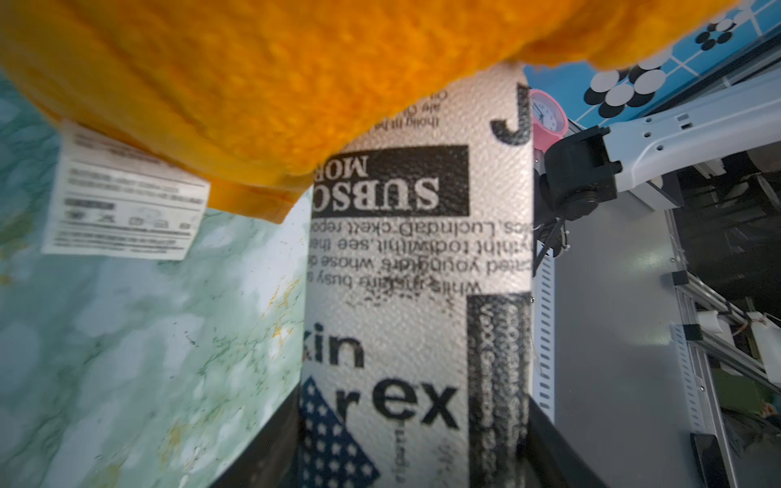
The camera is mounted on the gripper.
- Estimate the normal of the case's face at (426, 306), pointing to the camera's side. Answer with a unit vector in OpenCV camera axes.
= x=-0.14, y=0.01, z=-0.99
